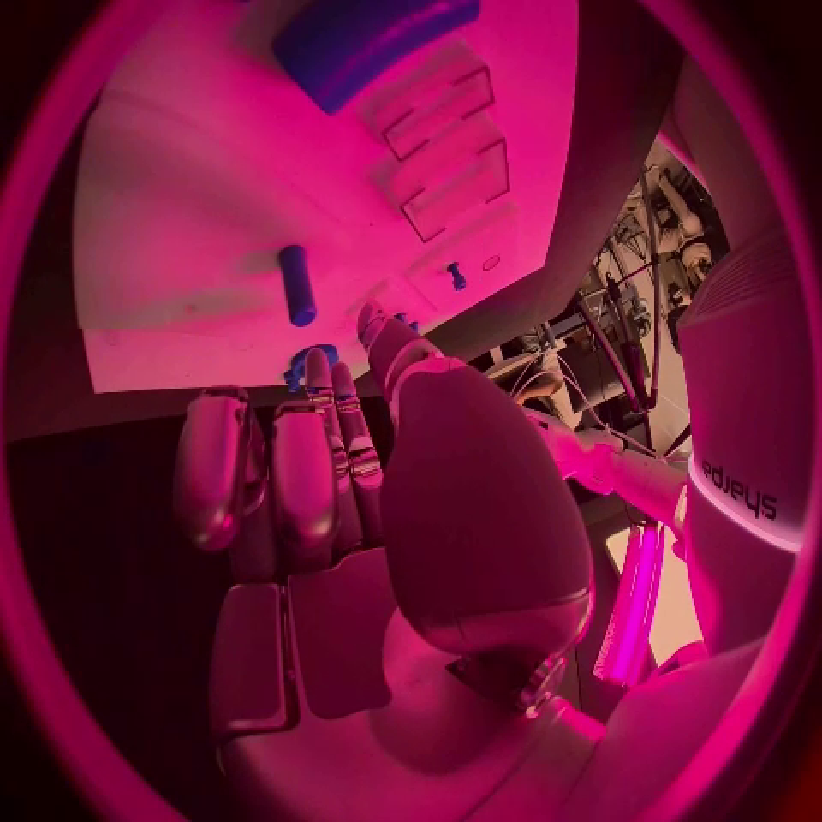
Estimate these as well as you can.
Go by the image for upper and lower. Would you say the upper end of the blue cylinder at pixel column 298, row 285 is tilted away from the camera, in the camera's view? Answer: Yep
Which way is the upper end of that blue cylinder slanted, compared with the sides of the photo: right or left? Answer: Left
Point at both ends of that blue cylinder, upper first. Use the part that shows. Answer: column 290, row 245 and column 307, row 325
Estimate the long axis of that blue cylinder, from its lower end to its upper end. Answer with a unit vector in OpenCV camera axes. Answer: [-0.39, -0.91, 0.12]
